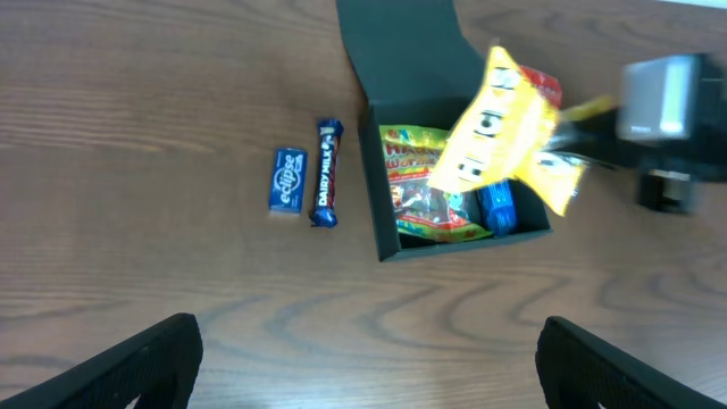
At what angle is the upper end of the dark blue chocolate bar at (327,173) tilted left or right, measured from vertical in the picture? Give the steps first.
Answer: Ends: upper (332,118); lower (321,227)
Result: right by 6 deg
